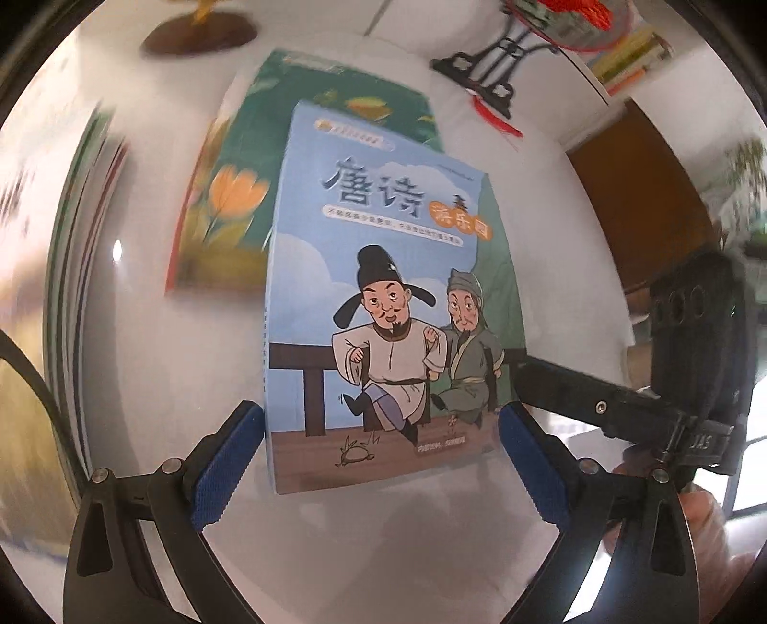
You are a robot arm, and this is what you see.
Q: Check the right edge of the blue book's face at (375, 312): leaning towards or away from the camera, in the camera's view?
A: away
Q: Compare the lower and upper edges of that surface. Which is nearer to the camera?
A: lower
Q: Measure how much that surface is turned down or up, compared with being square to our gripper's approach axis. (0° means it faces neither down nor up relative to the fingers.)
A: up by 30 degrees
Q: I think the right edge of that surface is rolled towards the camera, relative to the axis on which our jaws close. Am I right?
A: no
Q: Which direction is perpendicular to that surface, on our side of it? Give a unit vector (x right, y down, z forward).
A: x=0.44, y=-0.25, z=-0.86
